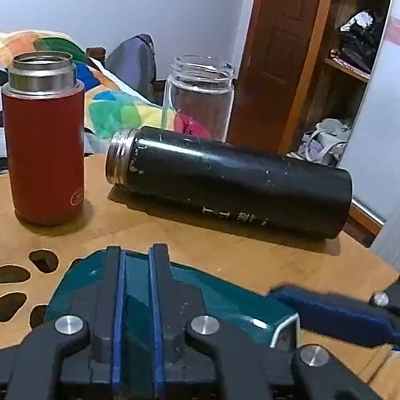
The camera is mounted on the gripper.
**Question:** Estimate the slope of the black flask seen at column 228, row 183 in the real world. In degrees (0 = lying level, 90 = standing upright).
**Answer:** 2°

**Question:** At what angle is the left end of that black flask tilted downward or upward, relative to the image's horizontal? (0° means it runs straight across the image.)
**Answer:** 14° upward

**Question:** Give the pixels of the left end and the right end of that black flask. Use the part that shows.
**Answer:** column 107, row 154 and column 349, row 212

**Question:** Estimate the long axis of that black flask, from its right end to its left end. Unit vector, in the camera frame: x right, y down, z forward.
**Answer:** x=-0.97, y=-0.24, z=0.00

